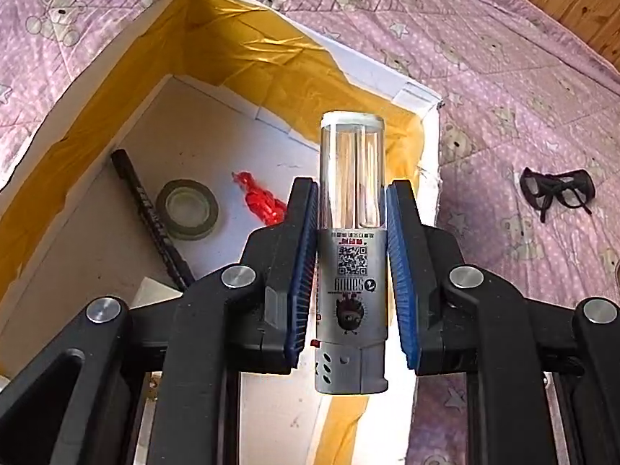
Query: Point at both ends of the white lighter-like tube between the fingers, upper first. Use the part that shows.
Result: (352, 112) and (352, 394)
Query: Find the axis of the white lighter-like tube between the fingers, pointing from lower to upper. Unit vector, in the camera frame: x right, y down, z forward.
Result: (0.03, -0.99, 0.14)
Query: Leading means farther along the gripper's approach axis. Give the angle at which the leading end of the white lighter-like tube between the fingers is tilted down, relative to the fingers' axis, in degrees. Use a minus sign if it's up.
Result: -47
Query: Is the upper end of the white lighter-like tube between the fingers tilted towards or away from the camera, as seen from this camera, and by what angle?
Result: 6 degrees away
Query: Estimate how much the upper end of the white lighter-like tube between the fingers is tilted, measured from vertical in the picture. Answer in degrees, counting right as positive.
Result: 0
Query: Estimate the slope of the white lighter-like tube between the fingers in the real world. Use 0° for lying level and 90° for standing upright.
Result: 15 degrees
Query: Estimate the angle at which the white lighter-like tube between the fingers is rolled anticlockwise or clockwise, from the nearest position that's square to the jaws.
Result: 0 degrees
